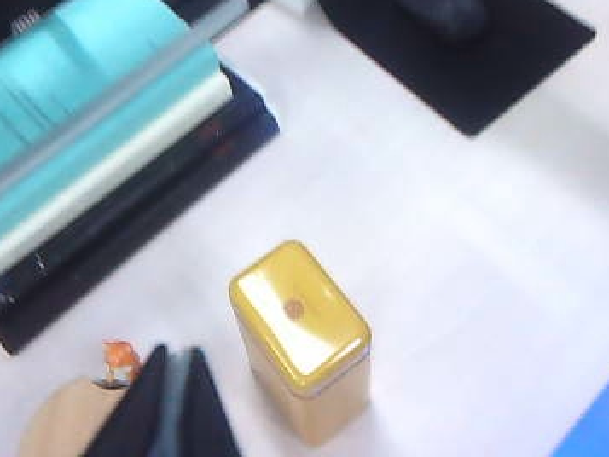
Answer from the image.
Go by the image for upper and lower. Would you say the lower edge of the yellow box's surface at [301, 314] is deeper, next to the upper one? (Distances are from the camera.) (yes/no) no
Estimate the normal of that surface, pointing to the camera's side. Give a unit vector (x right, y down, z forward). [-0.11, -0.40, -0.91]
